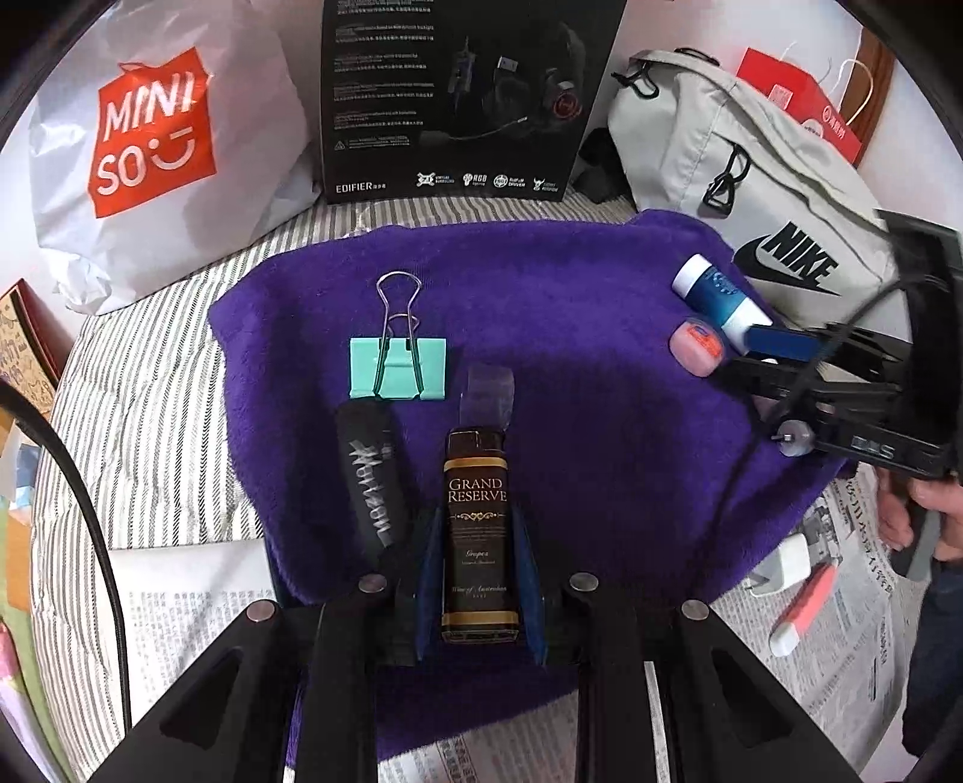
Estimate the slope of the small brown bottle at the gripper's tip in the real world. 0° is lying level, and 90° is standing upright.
5 degrees

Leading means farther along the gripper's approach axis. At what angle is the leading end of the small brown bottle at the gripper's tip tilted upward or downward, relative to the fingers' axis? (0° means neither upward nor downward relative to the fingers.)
up by 41 degrees

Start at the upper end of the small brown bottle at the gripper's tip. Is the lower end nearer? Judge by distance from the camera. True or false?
true

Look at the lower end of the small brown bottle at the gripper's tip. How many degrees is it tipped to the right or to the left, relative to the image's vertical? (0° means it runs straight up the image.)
right by 3 degrees

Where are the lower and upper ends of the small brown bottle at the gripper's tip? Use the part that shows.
column 484, row 643 and column 472, row 427

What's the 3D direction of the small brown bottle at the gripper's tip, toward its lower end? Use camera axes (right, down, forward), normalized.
x=0.06, y=0.79, z=-0.61

